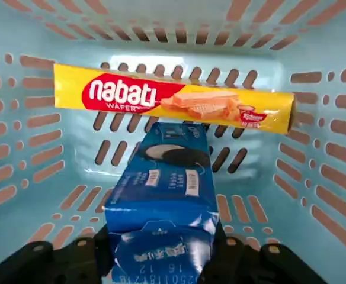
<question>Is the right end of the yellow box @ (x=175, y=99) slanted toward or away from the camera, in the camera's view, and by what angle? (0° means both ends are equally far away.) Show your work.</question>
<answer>Ends: right (x=292, y=116); left (x=53, y=82)
Axis, left to right (right, down, forward): [0.99, 0.15, -0.05]
Result: Toward by 5°</answer>
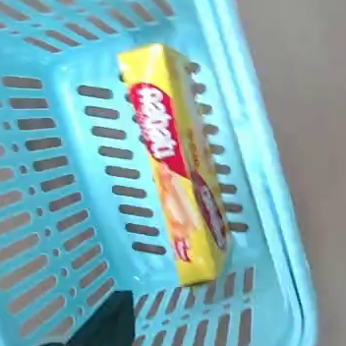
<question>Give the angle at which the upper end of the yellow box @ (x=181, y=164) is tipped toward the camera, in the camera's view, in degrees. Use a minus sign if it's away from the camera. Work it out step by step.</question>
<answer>Ends: upper (x=151, y=44); lower (x=211, y=279)
Axis, lower to upper (right, down, forward): [-0.25, -0.97, -0.08]
Result: 4</answer>
